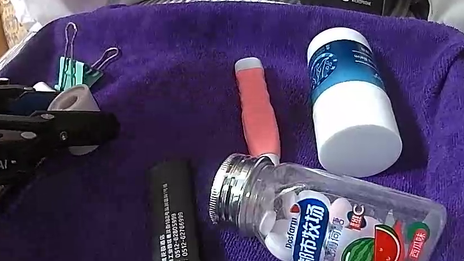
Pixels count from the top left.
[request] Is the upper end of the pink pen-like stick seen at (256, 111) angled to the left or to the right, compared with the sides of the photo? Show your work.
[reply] Ends: upper (246, 58); lower (267, 165)
Result: left
